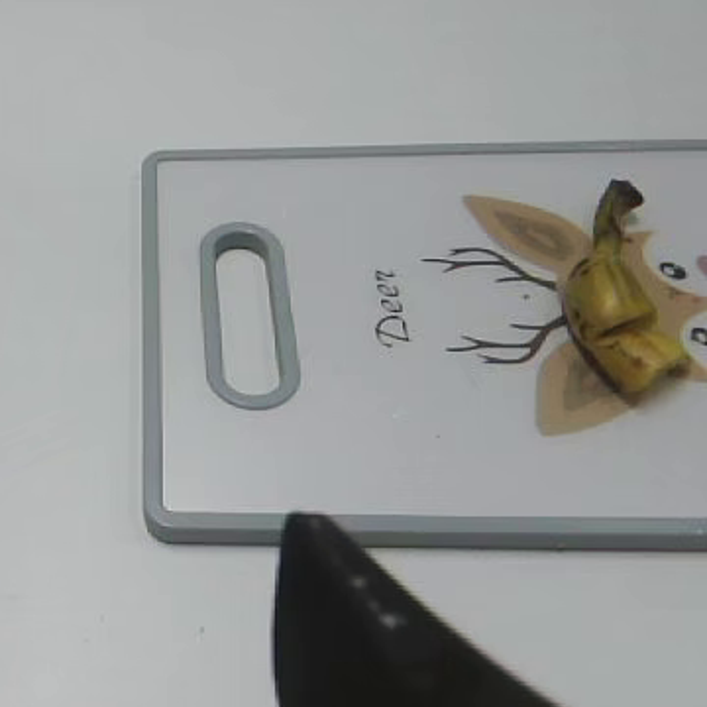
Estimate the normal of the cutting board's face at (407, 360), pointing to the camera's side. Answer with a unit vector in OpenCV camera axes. x=0.15, y=-0.62, z=-0.77
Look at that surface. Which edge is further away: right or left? The right edge.
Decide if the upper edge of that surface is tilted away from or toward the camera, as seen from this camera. Away from the camera.
